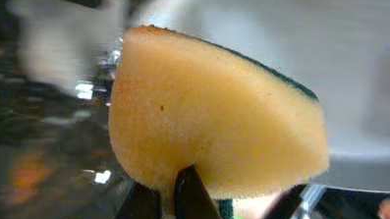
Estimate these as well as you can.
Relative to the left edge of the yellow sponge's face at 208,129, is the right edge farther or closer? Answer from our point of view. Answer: Farther.
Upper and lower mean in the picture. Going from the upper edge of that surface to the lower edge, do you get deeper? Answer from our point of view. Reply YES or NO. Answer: YES
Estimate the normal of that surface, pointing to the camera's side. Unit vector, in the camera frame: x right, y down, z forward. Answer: [0.12, 0.31, -0.94]
